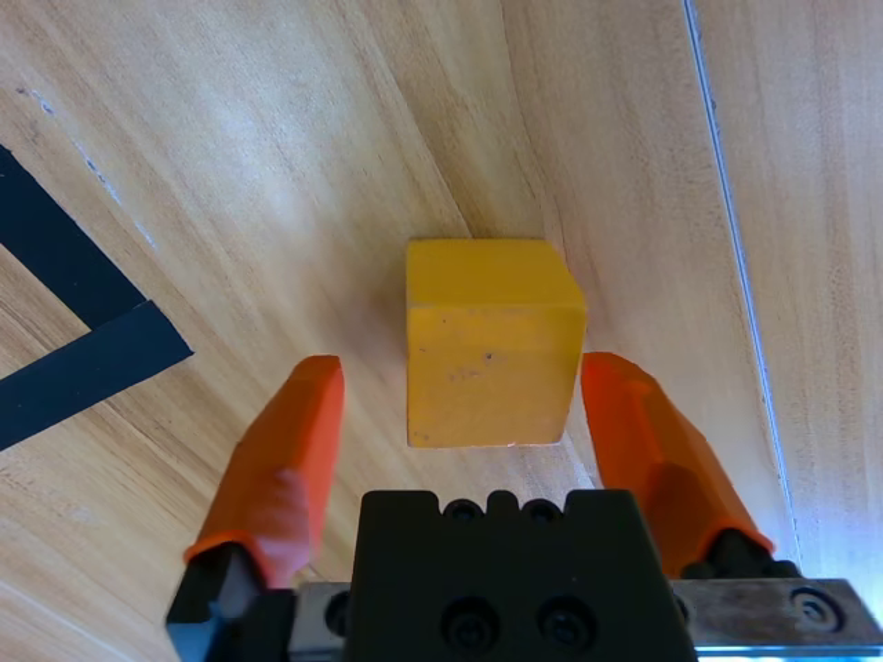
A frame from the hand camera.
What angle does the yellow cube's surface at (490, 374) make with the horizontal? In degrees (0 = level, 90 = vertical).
3 deg
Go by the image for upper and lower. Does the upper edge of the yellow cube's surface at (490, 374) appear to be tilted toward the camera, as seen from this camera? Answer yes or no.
Yes
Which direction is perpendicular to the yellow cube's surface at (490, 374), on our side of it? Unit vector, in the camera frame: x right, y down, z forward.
[0.03, 0.50, -0.86]
